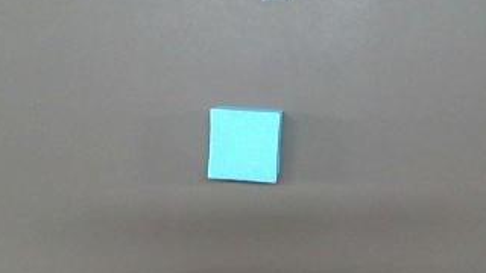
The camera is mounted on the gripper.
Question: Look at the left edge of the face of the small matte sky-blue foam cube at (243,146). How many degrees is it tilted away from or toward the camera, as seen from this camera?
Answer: 4° away

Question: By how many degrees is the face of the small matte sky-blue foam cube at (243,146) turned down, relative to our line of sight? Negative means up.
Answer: 7

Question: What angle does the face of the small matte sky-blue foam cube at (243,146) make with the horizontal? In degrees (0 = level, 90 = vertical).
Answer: 1°

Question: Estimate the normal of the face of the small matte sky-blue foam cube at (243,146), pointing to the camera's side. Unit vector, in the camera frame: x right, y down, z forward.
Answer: [-0.07, 0.10, -0.99]

